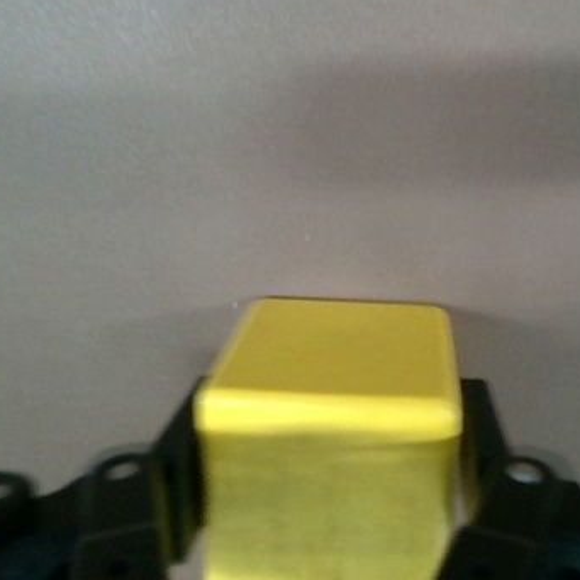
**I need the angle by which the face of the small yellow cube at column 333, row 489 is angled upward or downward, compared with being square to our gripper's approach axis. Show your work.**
Normal (right, down, forward): (-0.17, 0.35, -0.92)
Fingers: (0.14, -0.28, 0.95)
Result: 4 degrees downward

